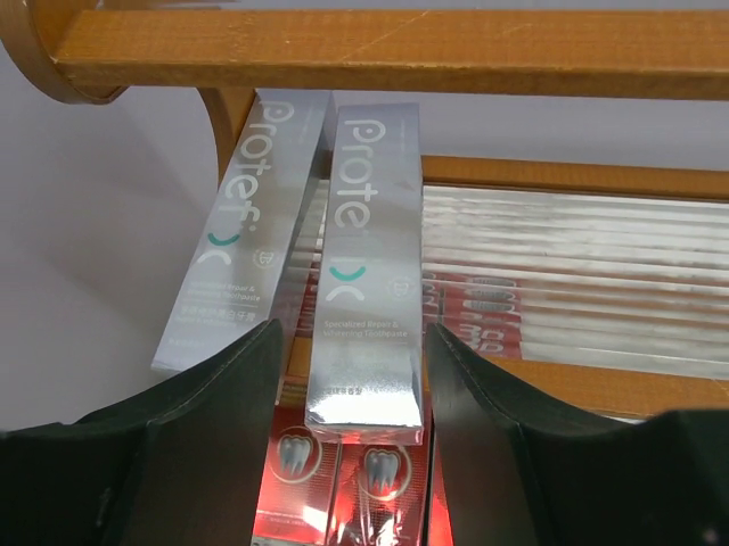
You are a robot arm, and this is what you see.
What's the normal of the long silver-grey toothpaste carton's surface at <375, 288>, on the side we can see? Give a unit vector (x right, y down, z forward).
[-0.07, -0.51, -0.86]
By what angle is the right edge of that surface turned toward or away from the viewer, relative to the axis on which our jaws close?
3 degrees toward.
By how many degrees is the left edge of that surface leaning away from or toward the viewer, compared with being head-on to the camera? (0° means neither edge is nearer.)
3 degrees away.
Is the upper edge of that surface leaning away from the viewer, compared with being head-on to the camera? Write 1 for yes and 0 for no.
1
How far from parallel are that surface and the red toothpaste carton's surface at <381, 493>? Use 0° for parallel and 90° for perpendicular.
2 degrees.
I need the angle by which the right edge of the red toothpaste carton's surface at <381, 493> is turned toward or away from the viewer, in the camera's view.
4 degrees toward.
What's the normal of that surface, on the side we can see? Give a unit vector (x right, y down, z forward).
[-0.09, -0.53, -0.85]
